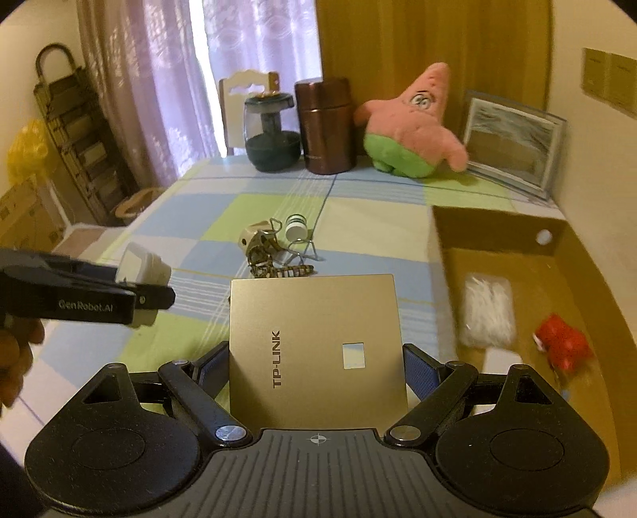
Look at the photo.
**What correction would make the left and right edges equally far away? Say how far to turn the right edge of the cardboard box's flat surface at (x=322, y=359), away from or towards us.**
Turn it 3° towards us.

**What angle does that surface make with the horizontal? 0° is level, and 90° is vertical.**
25°.

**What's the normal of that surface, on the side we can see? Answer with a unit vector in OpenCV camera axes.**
(0.04, -0.44, -0.90)

